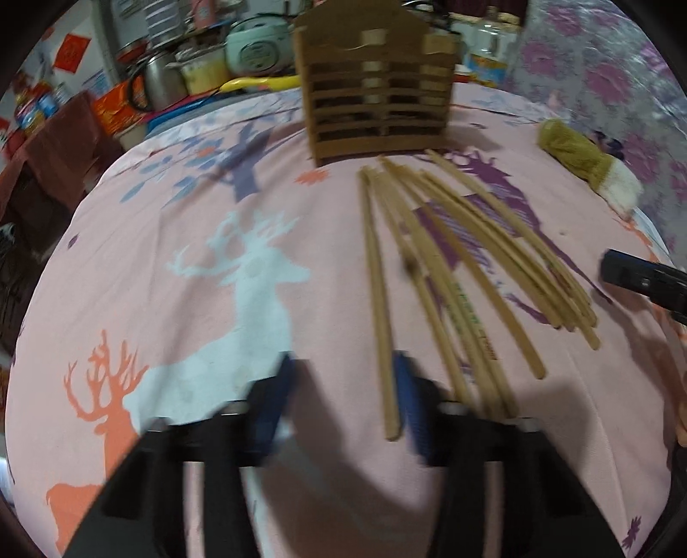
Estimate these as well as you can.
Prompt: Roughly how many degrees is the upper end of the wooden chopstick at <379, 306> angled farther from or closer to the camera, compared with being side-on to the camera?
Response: 40 degrees farther from the camera

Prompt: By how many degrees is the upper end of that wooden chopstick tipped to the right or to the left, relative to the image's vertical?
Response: 7 degrees to the left

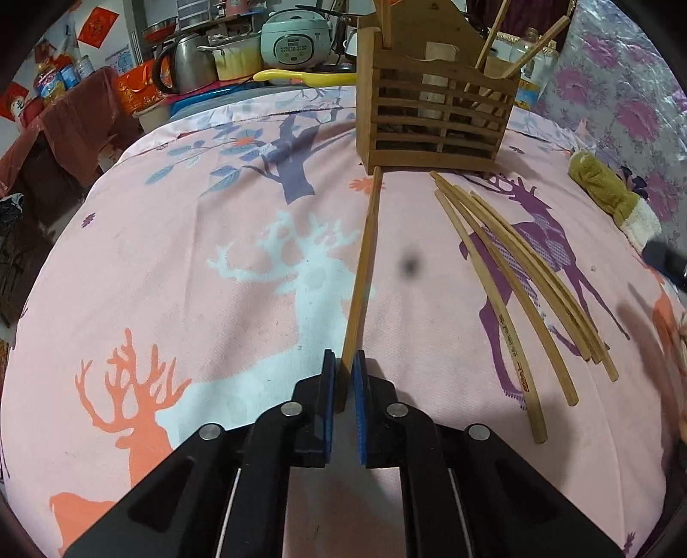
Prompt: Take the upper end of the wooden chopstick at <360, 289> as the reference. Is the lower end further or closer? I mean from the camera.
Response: closer

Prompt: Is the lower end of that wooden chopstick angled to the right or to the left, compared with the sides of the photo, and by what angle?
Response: 10 degrees to the left

